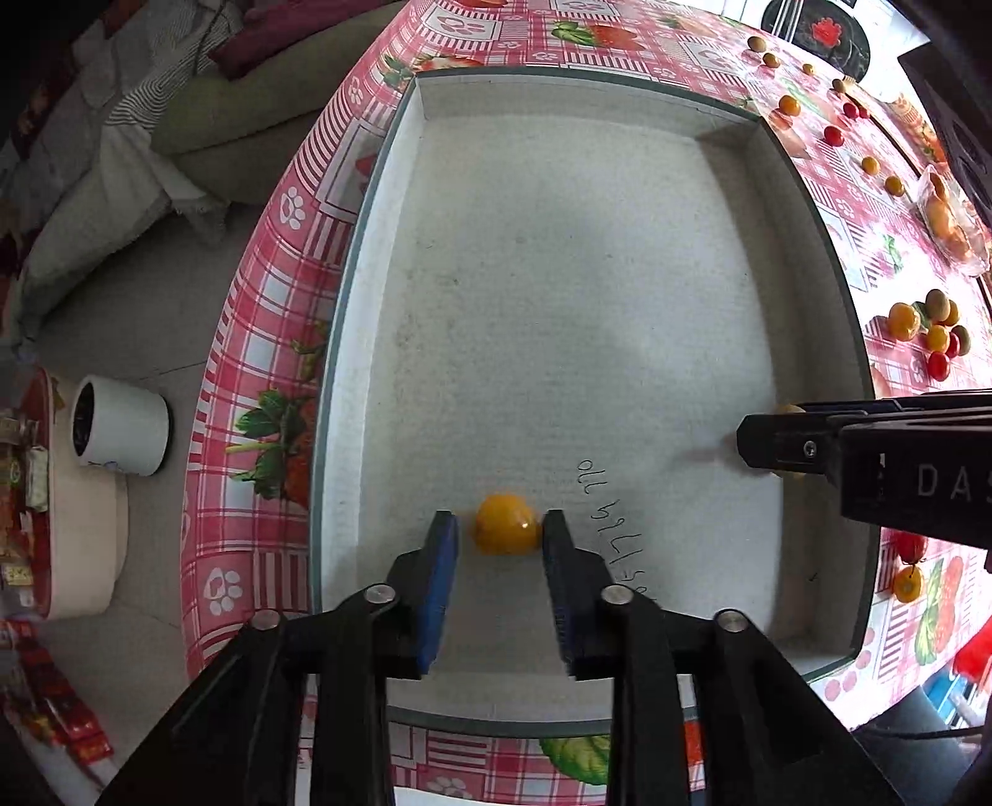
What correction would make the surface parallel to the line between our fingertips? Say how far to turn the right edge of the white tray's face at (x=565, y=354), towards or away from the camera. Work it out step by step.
Normal (right, down, forward): (-0.06, -0.23, -0.97)
Line between the fingertips: (1.00, 0.01, 0.00)
Result: turn it away from the camera by 4°

